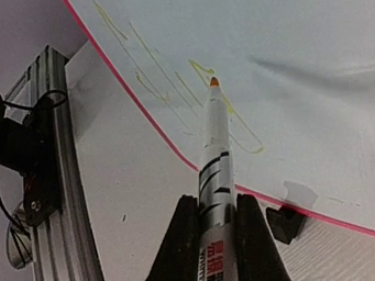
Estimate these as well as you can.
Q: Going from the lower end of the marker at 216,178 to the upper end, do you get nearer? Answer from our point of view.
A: No.
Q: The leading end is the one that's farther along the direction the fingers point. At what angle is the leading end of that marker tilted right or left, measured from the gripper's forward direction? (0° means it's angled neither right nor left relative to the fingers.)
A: 0°.
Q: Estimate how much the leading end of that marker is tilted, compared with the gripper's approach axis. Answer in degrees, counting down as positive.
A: 1
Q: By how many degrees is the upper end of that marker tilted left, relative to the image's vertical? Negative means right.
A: 0
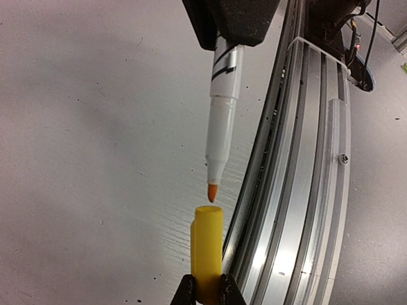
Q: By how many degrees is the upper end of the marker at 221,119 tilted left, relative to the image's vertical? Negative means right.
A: -6
